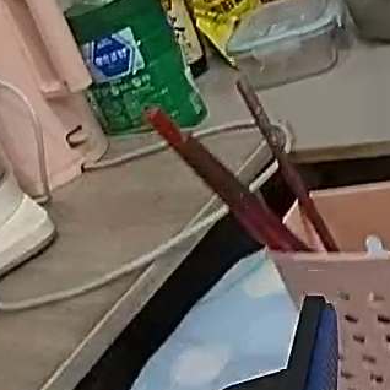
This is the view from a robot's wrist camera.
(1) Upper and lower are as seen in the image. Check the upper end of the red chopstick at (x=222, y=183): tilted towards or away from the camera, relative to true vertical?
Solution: towards the camera
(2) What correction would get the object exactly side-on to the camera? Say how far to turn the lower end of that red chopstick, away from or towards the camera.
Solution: turn it 31° towards the camera
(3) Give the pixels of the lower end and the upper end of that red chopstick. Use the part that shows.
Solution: (x=296, y=257) and (x=149, y=107)
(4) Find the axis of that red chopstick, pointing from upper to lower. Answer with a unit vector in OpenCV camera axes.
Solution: x=0.62, y=0.60, z=0.49
